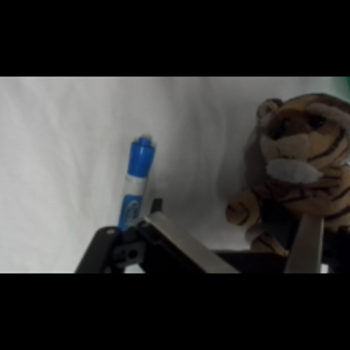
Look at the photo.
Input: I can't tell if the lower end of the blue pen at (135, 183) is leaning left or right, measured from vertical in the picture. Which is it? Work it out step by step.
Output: Ends: lower (125, 230); upper (145, 137)
Result: Left
